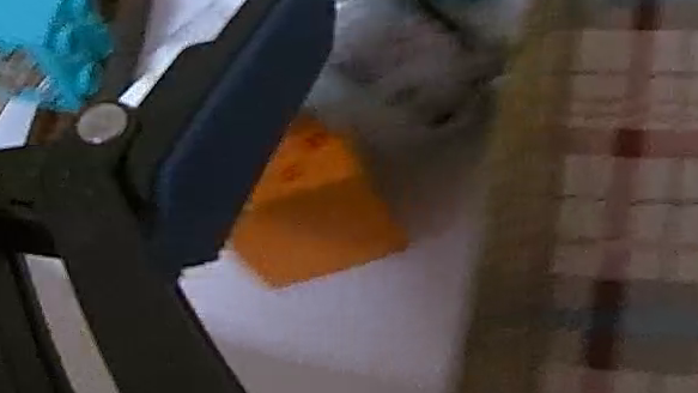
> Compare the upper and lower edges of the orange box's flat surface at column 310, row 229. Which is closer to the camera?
upper
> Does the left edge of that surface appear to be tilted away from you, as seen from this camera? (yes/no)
no
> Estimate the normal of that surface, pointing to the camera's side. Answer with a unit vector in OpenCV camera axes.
[0.18, 0.80, -0.57]
